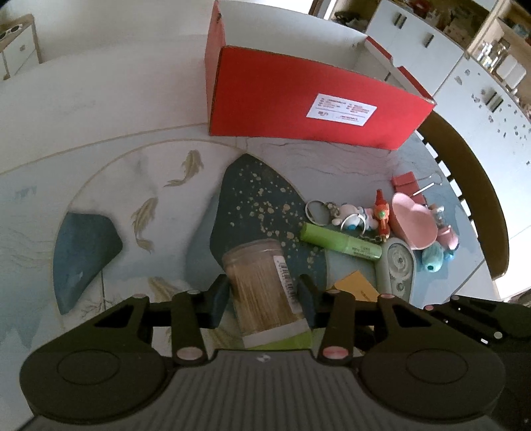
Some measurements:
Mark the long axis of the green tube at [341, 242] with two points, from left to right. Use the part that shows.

[301, 229] and [381, 255]

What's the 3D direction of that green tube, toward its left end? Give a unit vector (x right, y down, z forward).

[-0.95, -0.30, -0.06]

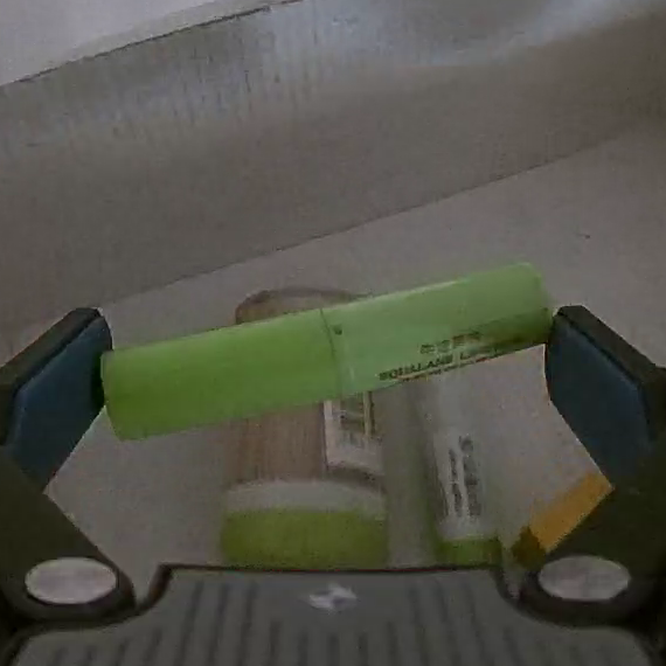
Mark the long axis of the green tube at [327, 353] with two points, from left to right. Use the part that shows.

[104, 399] and [548, 297]

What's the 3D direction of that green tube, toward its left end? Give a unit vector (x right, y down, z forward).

[-0.97, 0.23, -0.11]

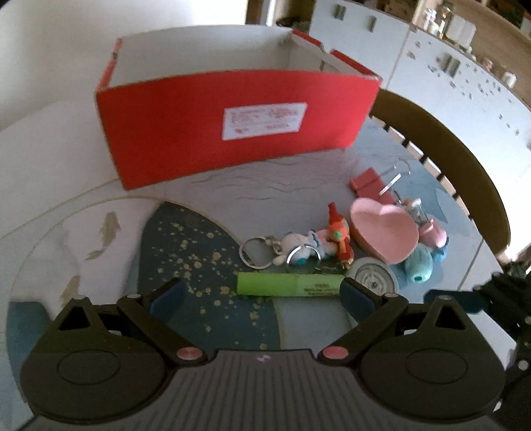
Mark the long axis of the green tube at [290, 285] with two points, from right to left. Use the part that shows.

[344, 285] and [237, 283]

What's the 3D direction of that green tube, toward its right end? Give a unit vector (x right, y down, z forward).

[0.99, 0.06, 0.09]

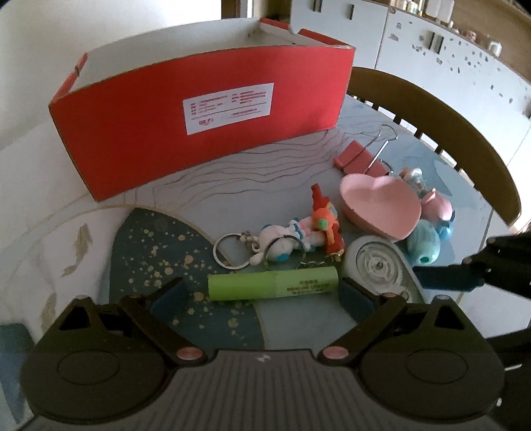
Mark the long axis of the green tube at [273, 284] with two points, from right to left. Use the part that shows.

[338, 278] and [208, 287]

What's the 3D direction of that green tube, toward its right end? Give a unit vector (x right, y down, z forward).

[1.00, -0.05, 0.06]

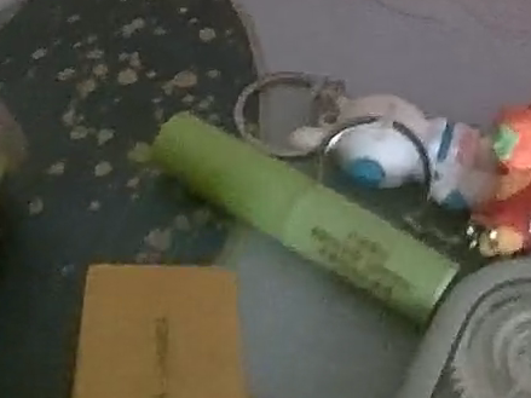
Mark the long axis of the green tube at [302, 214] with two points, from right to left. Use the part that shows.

[443, 300] and [160, 130]

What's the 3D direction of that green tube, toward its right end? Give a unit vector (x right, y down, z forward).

[0.79, 0.48, -0.38]

